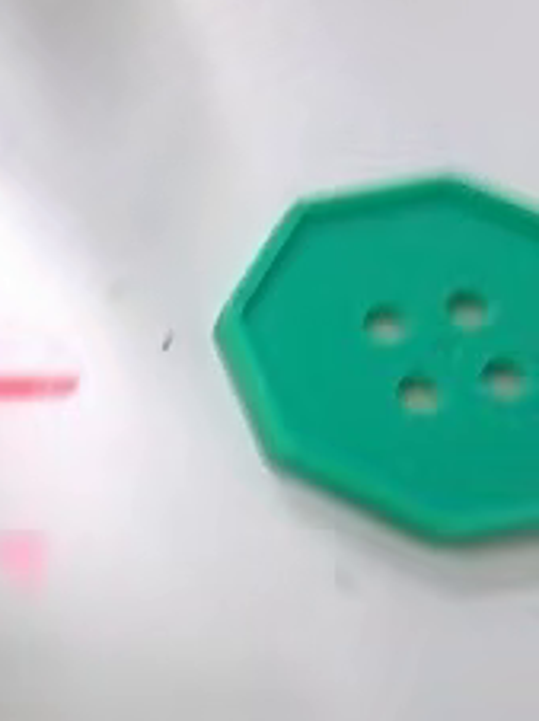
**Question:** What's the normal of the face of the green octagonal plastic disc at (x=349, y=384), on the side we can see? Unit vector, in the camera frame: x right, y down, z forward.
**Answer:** (0.35, -0.54, -0.77)

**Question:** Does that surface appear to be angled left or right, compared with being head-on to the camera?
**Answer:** right

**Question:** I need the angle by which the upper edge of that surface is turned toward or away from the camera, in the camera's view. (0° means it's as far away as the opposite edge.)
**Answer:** away from the camera by 34°

